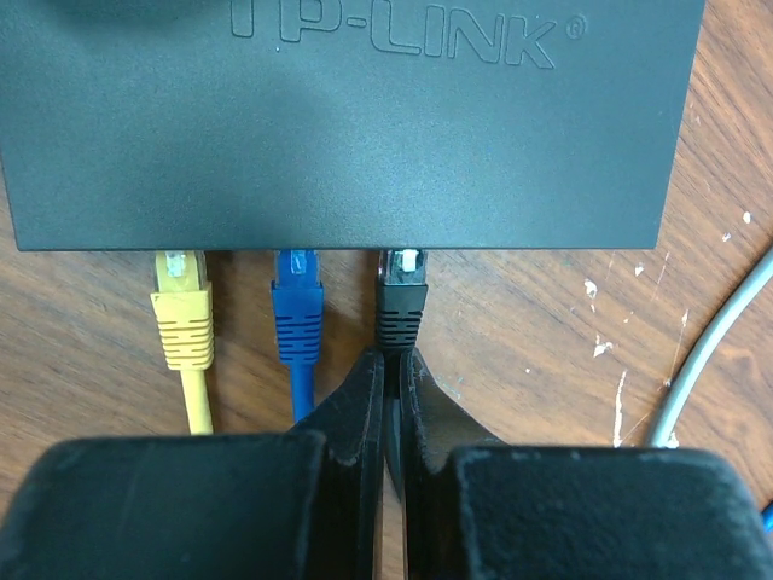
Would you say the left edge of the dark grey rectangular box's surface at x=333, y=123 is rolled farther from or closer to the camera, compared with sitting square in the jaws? closer to the camera
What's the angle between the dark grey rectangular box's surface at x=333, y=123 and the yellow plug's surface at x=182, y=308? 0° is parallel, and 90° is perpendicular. 7°
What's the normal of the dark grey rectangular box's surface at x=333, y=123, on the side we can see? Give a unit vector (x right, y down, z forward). (0.22, 0.26, -0.94)
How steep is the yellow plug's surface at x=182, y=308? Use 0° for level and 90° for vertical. 5°
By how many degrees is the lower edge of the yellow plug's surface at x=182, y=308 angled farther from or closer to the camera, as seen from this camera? farther from the camera by 22°
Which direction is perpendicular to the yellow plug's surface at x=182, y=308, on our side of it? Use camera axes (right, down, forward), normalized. (0.30, 0.33, -0.90)
